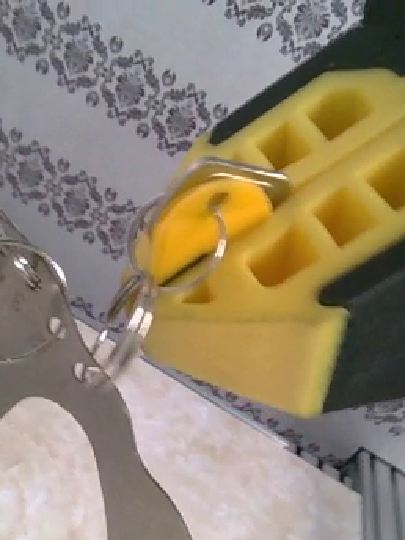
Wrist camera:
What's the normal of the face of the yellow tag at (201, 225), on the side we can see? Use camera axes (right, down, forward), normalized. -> [0.35, 0.59, -0.73]
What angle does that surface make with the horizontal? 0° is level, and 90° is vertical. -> 90°
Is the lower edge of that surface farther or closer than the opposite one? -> farther
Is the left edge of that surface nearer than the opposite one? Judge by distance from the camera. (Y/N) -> Y
